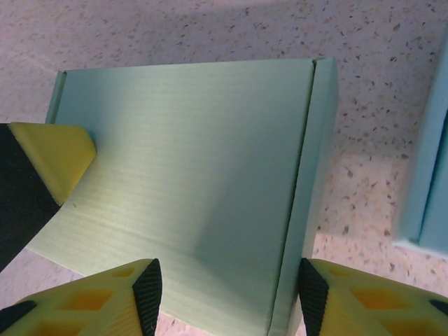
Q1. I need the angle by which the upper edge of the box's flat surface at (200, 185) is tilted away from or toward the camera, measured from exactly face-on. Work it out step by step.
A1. Normal (right, down, forward): x=-0.43, y=-0.14, z=-0.89
Result: away from the camera by 5°

